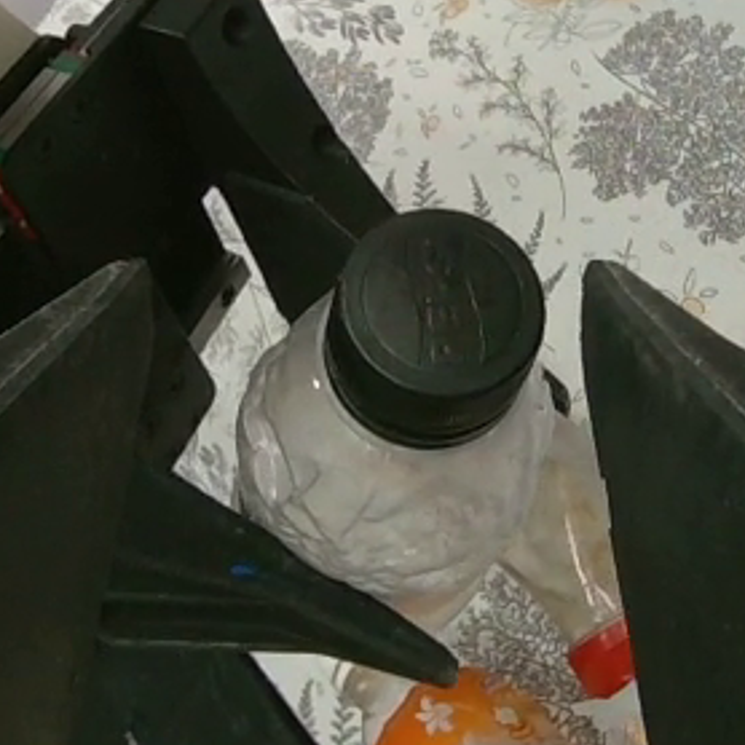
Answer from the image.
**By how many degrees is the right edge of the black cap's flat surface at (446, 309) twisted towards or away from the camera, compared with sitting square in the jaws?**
away from the camera by 1 degree

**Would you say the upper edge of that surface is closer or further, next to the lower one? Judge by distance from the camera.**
further

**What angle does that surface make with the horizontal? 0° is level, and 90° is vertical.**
35 degrees

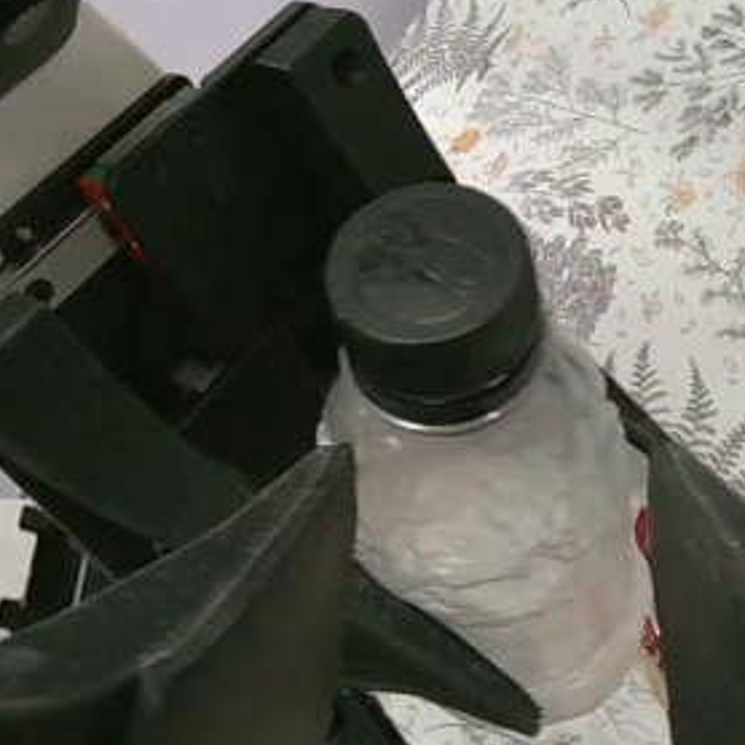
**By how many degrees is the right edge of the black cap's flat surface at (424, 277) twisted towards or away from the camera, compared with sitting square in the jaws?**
towards the camera by 10 degrees

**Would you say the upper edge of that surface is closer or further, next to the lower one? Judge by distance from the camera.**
further

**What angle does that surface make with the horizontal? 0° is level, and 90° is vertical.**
24 degrees

